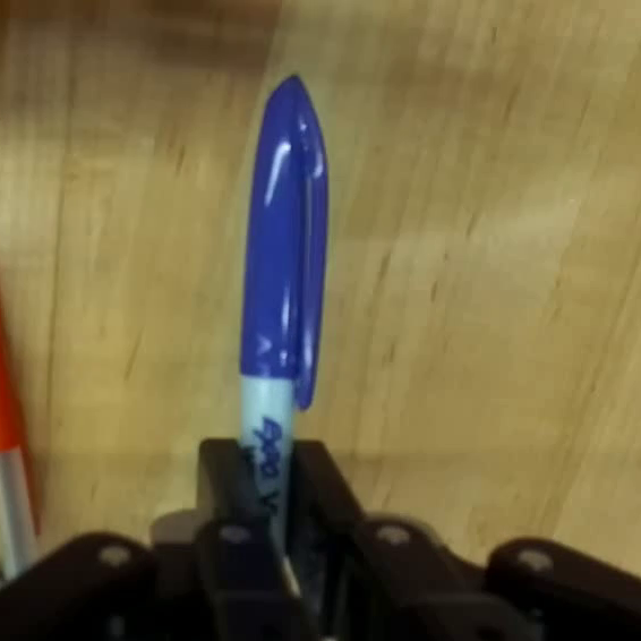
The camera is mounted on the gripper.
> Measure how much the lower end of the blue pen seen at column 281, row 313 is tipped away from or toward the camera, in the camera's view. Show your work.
Ends: lower column 264, row 535; upper column 298, row 76
Axis, upper to lower (right, down, forward): [-0.07, 1.00, 0.07]
Result: Away by 4 degrees
